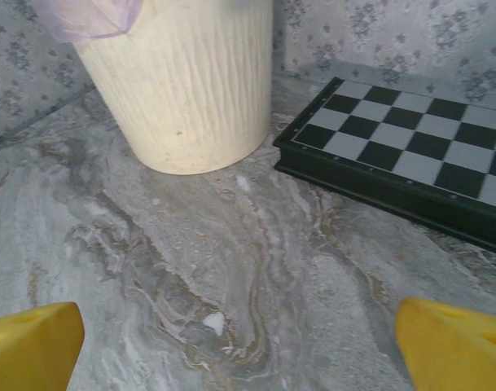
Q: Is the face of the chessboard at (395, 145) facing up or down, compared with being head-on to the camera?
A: Up
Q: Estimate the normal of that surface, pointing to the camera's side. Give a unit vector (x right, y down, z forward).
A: (-0.11, -0.67, -0.73)
